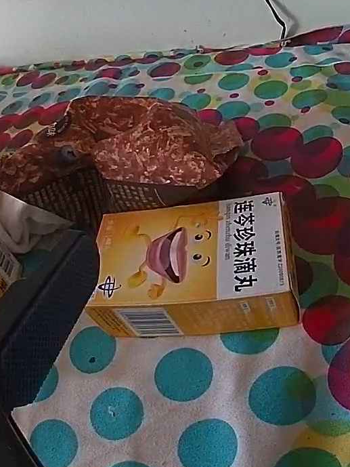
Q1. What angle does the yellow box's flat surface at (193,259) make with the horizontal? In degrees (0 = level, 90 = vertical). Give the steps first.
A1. Normal (right, down, forward): [-0.32, -0.61, -0.73]
Up: [-0.31, -0.62, -0.72]
Result: 1 degree

